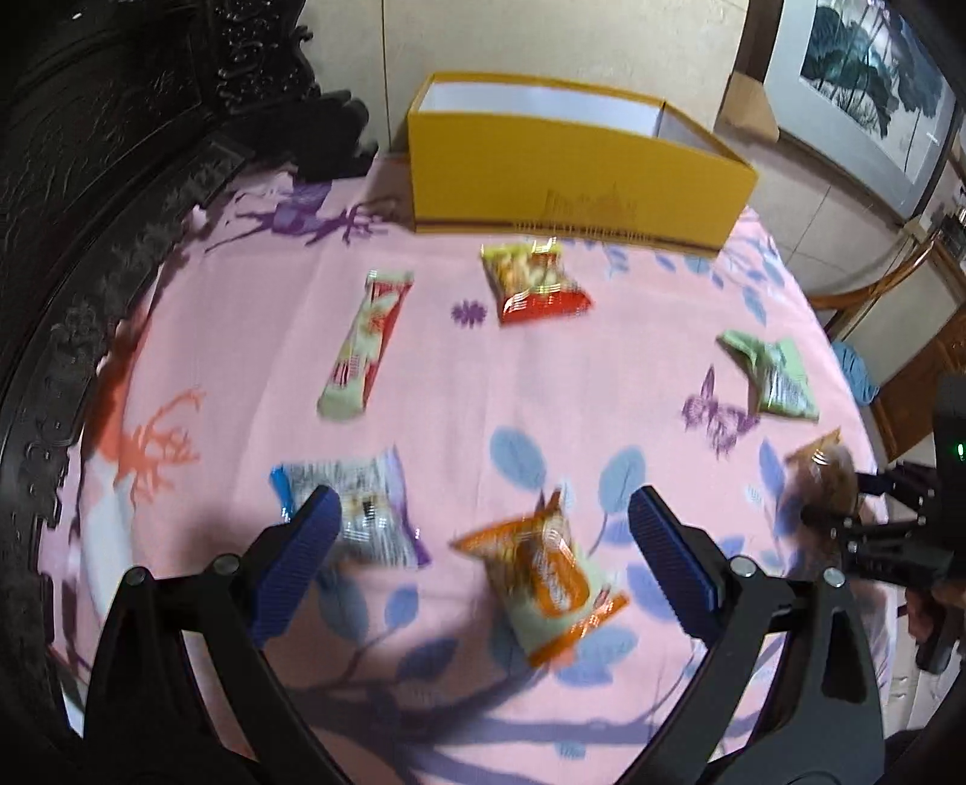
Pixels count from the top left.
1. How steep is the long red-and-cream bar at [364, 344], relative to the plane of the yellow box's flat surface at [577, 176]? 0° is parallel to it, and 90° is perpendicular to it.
82°
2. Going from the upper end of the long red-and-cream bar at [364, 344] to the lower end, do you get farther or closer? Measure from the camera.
Closer
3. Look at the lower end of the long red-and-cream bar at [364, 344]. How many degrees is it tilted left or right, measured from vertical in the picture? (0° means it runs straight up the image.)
21° left
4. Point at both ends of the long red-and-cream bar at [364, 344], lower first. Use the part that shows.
[336, 423] and [397, 266]
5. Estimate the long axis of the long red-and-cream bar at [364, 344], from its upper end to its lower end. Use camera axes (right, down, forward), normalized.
[-0.11, 0.83, -0.54]
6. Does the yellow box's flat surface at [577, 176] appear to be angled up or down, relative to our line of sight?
Down
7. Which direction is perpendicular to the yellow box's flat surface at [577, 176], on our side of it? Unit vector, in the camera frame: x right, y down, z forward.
[0.02, 0.86, -0.50]
